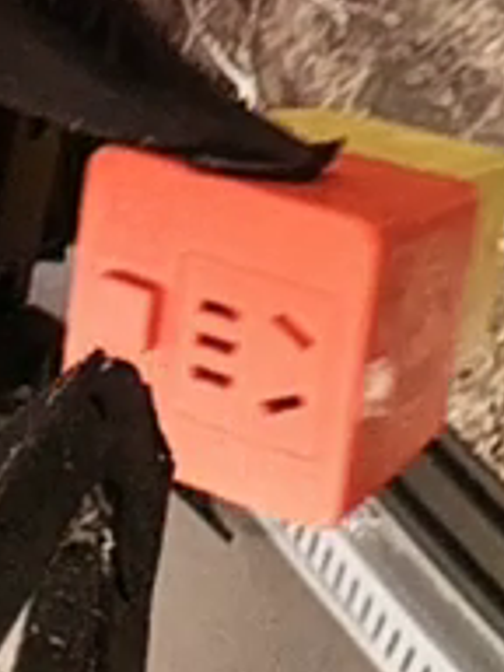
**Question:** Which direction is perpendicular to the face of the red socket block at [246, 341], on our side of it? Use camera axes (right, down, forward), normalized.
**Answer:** (-0.47, 0.21, -0.86)

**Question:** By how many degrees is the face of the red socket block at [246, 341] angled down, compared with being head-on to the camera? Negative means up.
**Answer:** 14

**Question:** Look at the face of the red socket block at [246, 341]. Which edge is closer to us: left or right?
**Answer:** the right edge

